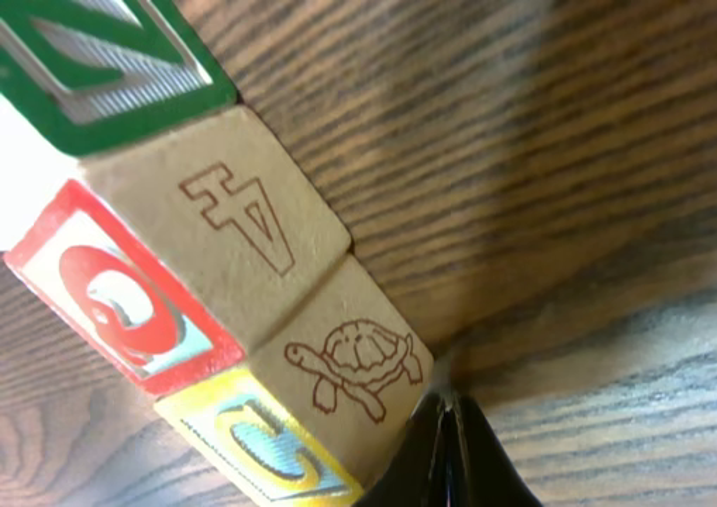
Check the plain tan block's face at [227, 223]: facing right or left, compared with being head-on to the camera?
Right

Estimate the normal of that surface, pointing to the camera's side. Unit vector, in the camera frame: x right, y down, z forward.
x=0.66, y=-0.34, z=-0.67

